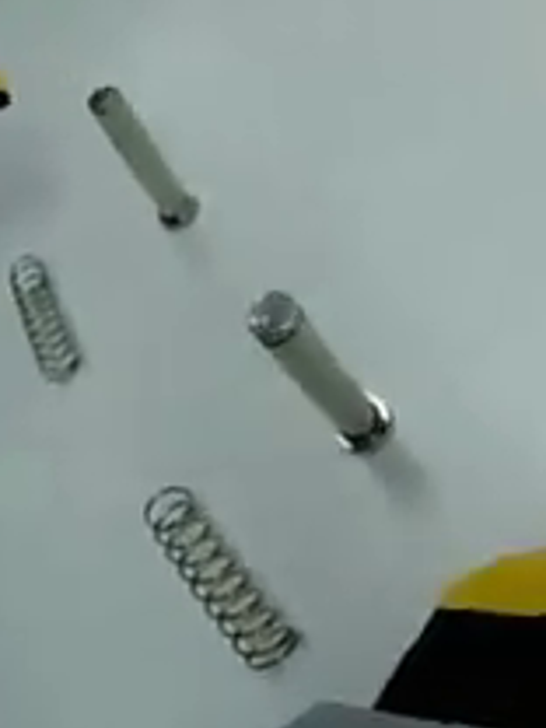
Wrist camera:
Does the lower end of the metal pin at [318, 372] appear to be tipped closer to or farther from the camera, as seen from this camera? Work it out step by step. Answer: Ends: lower [381, 441]; upper [258, 300]
Axis, upper to lower (right, down, forward): x=0.44, y=0.46, z=0.77
Result: farther from the camera
